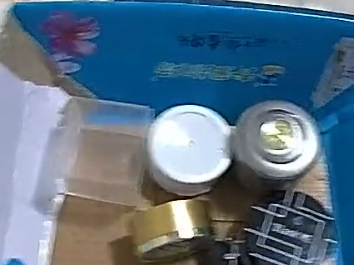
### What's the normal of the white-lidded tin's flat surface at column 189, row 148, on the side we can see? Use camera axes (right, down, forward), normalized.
x=0.10, y=-0.34, z=-0.94

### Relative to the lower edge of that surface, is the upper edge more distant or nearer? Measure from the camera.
More distant

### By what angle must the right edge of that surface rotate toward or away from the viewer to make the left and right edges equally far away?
Turn it toward the viewer by 7°

